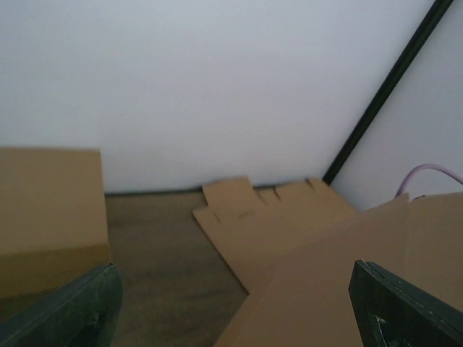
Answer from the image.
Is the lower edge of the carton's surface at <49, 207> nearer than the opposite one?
Yes.
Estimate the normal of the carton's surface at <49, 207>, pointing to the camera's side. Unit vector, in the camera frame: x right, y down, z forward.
(0.30, -0.77, -0.56)
